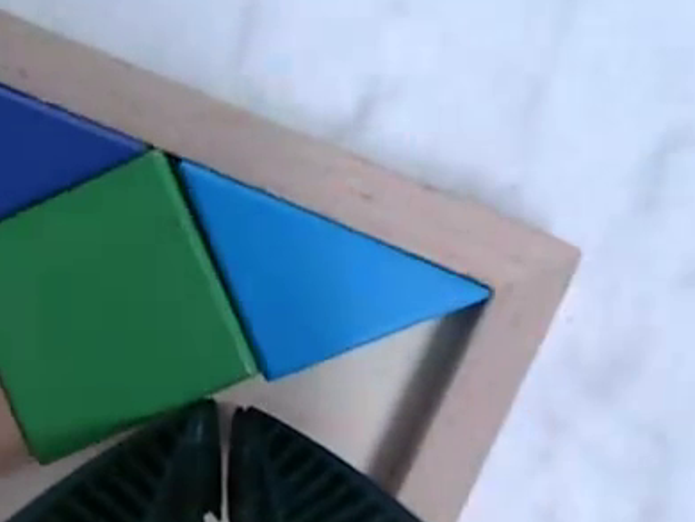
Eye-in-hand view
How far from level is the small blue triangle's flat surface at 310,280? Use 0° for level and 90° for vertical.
1°
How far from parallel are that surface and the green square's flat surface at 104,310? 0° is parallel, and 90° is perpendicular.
2°
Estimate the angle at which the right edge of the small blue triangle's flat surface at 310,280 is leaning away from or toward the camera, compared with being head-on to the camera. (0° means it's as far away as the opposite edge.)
away by 2°
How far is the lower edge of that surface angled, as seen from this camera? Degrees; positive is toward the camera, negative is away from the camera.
-5
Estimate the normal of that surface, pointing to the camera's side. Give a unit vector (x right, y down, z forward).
[0.08, 0.07, -0.99]
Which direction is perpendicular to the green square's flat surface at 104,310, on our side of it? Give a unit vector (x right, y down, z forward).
[0.04, 0.09, -1.00]
